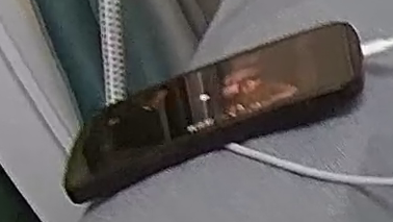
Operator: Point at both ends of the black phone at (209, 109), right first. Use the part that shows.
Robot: (363, 51) and (61, 179)
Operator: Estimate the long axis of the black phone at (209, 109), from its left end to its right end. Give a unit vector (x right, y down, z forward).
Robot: x=0.93, y=-0.34, z=-0.17
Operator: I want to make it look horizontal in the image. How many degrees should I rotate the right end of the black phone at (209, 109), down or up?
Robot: turn it 23 degrees down
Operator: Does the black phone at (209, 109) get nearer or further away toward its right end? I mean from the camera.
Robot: nearer
